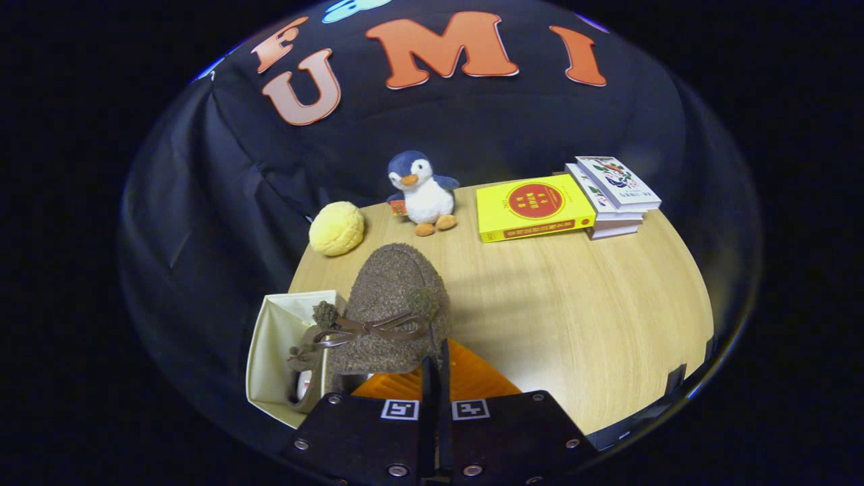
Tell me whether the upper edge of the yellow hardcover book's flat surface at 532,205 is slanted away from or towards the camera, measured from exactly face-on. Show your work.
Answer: Normal (right, down, forward): (-0.37, -0.62, -0.70)
Result: away from the camera
